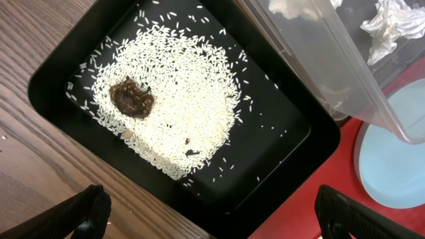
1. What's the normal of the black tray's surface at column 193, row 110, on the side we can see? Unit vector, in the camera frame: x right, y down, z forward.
x=0.16, y=0.23, z=-0.96
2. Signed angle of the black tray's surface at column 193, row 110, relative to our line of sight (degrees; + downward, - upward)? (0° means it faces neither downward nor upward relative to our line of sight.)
11
